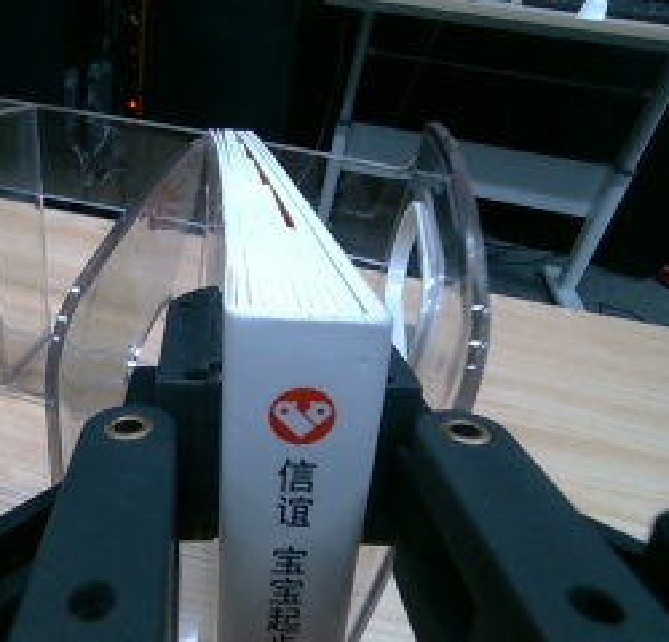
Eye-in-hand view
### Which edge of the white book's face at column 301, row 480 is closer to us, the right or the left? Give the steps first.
Normal (right, down, forward): x=0.21, y=0.37, z=-0.91
Result: the left edge

